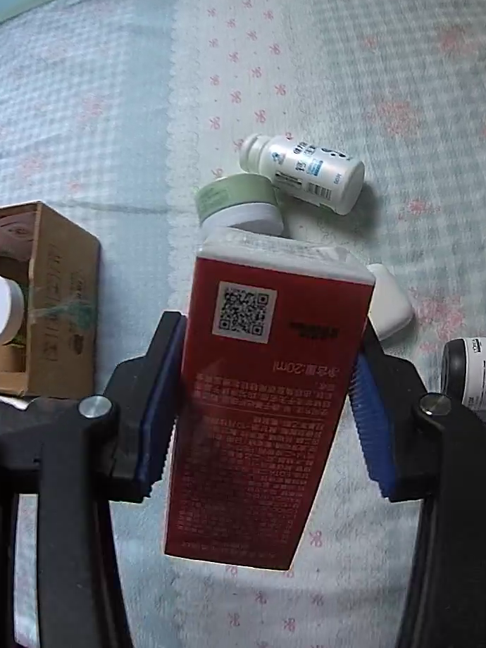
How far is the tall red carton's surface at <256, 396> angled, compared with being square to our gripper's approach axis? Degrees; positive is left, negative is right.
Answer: 2
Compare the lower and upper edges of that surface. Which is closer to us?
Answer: The upper edge.
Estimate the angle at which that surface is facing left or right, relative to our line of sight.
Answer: Left by 2 deg.
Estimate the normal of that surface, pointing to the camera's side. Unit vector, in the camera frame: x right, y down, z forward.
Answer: [-0.07, 0.27, -0.96]
